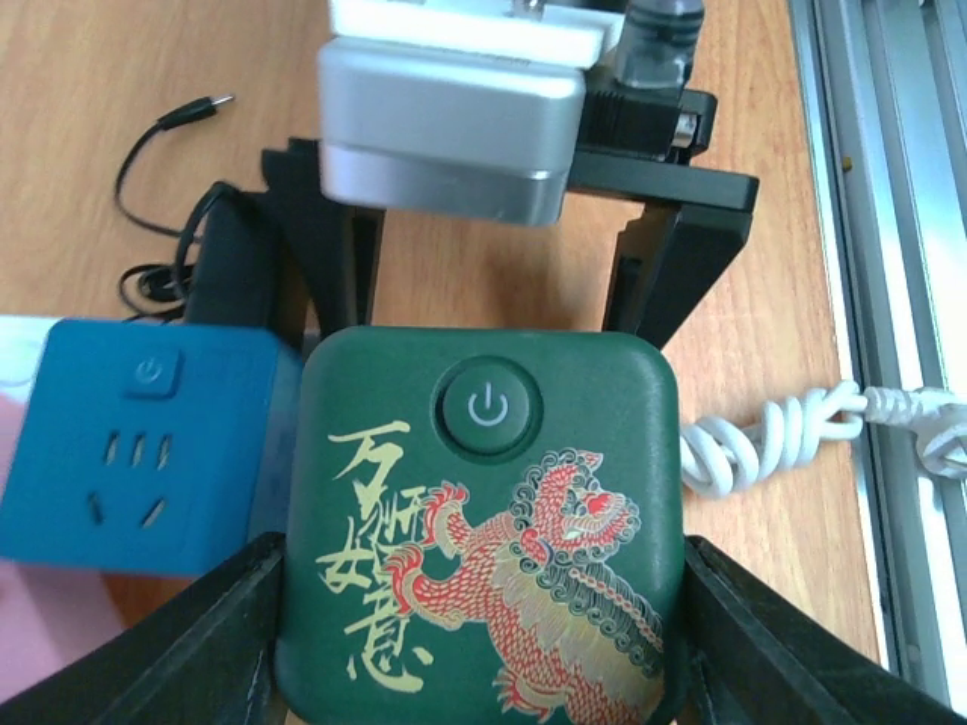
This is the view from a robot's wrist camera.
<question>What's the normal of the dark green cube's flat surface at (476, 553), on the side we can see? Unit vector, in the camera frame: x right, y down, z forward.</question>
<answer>(-0.02, -0.21, -0.98)</answer>
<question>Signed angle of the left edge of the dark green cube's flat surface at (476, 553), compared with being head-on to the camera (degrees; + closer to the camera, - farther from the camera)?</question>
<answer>-2</answer>
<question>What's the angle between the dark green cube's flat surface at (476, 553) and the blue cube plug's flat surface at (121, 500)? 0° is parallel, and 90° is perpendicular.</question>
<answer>4°</answer>
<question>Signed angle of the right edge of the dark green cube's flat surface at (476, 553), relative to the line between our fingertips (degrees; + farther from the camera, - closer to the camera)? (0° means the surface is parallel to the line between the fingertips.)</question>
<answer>-1</answer>
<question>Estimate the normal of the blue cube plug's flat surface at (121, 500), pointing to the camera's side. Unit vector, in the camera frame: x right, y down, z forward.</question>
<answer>(0.01, -0.27, -0.96)</answer>
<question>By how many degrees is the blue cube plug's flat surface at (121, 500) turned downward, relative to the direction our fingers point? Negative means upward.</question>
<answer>-42</answer>
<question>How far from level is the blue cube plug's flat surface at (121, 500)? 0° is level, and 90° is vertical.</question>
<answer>2°</answer>
